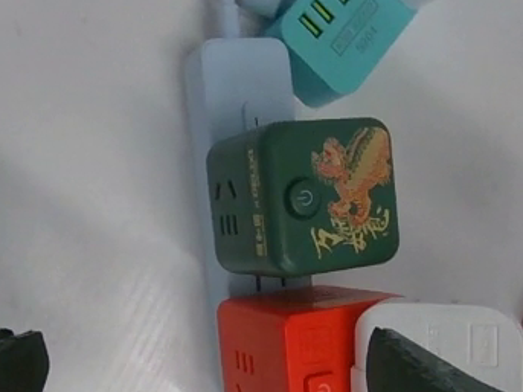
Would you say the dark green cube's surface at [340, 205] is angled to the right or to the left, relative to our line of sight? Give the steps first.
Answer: Normal (right, down, forward): (0.33, -0.03, -0.94)
Result: Right.
